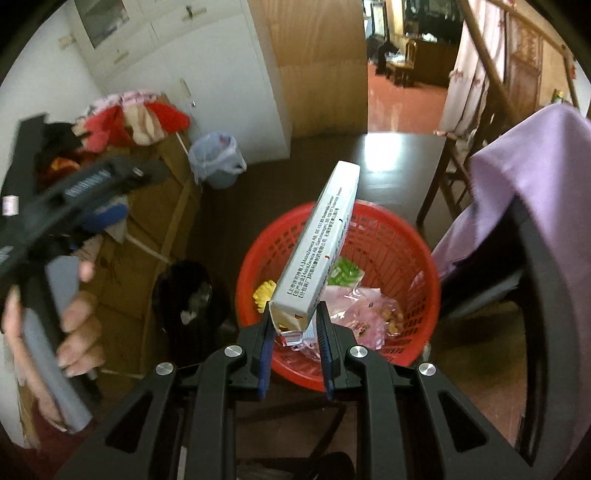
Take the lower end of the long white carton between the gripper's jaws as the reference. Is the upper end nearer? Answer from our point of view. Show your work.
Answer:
Ends: upper (352,163); lower (277,340)
Axis, lower to upper (right, down, forward): [0.37, -0.74, 0.56]
Result: Nope
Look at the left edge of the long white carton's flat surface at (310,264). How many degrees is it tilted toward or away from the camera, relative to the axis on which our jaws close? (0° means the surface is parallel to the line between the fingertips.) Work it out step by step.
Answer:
Normal (right, down, forward): [0.04, -0.62, -0.78]
Line between the fingertips: [1.00, 0.00, 0.00]
Result: 3 degrees toward
